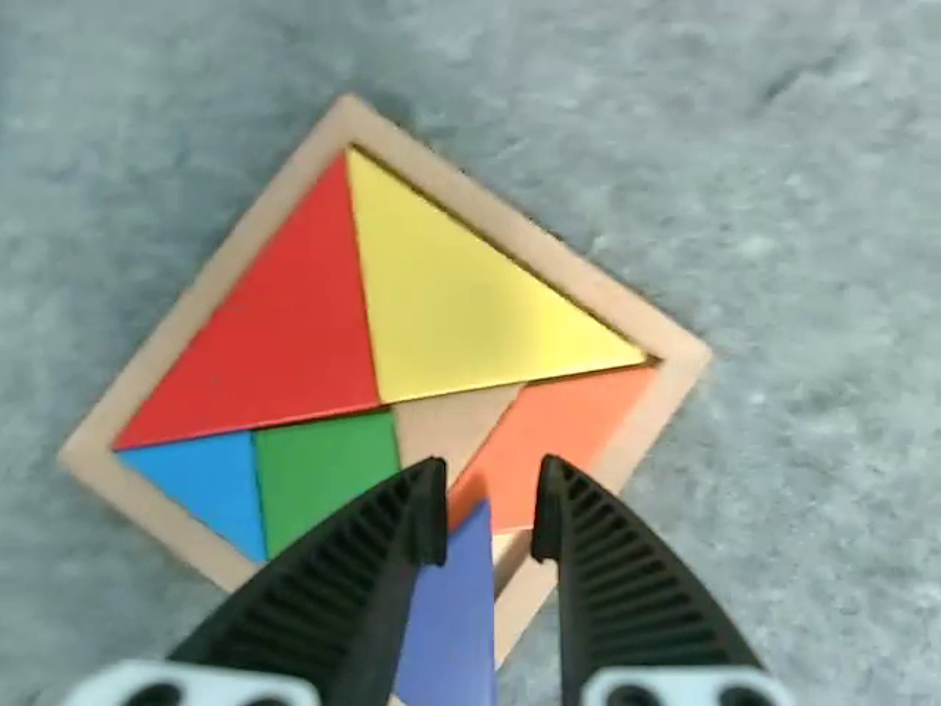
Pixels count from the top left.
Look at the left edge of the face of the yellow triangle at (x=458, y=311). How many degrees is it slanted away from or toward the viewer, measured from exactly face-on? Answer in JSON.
{"direction": "away", "degrees": 1}
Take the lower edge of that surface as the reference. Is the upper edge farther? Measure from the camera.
Yep
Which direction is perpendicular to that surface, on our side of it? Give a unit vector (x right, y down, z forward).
[0.01, -0.13, -0.99]
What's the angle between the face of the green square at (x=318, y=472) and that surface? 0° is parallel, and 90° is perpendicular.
5 degrees
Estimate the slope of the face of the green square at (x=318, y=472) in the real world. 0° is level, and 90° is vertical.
3 degrees
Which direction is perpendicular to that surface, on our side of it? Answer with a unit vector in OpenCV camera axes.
[-0.01, -0.05, -1.00]
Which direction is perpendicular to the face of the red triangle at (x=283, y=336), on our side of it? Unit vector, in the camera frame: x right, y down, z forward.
[-0.03, -0.12, -0.99]
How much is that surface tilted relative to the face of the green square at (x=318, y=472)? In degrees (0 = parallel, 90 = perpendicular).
4 degrees
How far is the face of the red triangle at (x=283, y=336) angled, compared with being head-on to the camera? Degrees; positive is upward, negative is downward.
9
